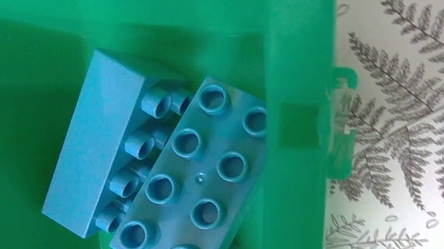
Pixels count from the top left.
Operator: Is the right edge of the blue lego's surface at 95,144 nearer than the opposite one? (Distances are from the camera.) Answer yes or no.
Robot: yes
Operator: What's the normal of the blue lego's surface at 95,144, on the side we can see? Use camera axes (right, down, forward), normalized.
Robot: x=-0.29, y=0.06, z=-0.95
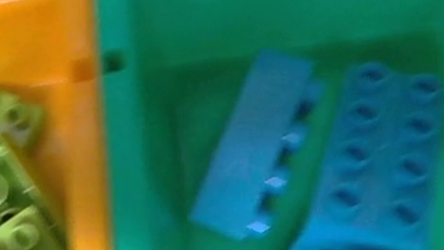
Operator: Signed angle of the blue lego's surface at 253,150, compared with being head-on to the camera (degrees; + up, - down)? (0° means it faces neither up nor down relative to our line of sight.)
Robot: 10
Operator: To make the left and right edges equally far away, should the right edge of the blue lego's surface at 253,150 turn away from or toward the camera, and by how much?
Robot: 0 degrees
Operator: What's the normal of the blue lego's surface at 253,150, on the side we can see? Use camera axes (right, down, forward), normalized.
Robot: x=-0.05, y=-0.21, z=-0.98
